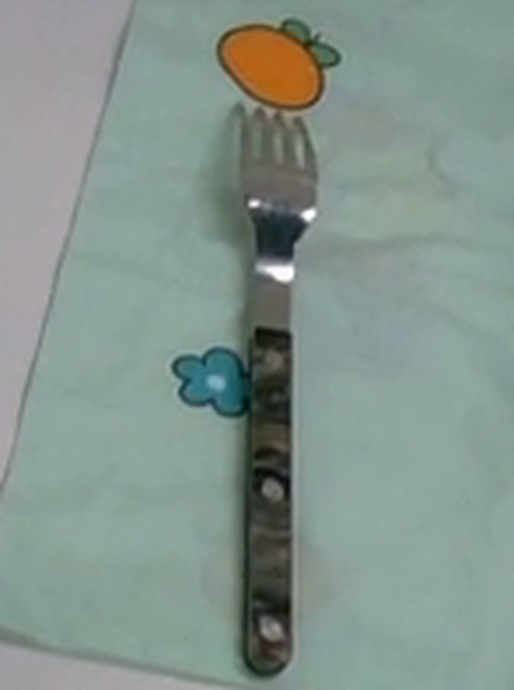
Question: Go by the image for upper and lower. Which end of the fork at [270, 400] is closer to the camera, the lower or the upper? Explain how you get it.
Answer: Ends: lower [264, 674]; upper [278, 112]
Axis, upper to lower (right, down, forward): x=-0.05, y=0.85, z=-0.52
Result: the lower end

